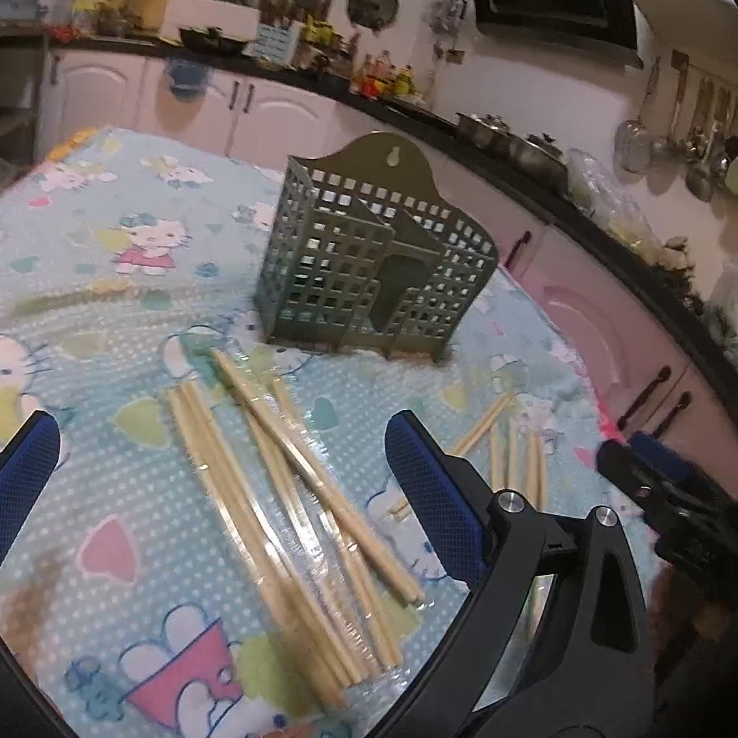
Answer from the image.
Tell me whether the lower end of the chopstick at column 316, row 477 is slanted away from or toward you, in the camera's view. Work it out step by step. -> Ends: lower column 418, row 602; upper column 215, row 347
Axis, upper to lower (right, down, forward): x=0.68, y=0.67, z=-0.29
Result: Toward.
